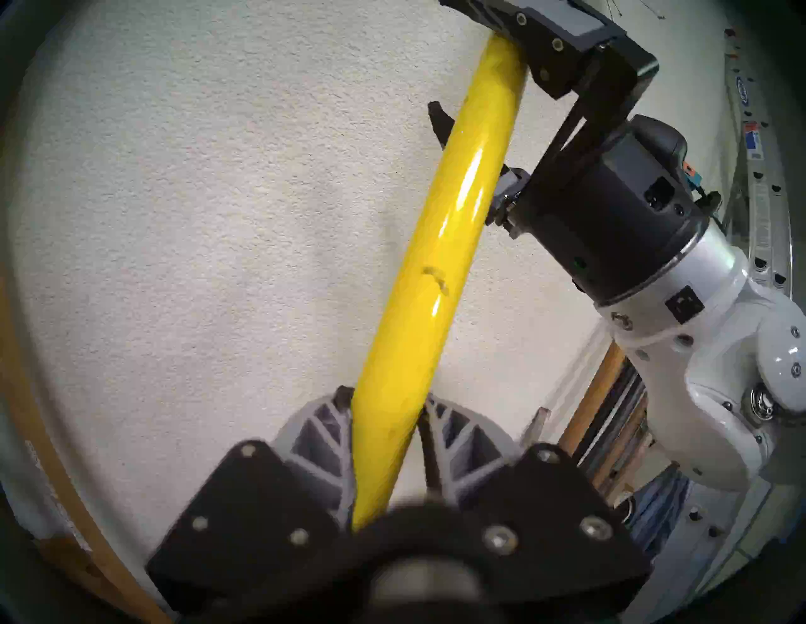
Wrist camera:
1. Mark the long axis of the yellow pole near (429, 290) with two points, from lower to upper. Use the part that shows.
(346, 525) and (513, 40)
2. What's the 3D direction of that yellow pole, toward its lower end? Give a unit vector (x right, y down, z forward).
[-0.33, 0.94, -0.10]
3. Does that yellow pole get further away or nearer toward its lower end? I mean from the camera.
nearer
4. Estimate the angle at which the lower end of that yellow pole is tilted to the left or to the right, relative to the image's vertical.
19° left
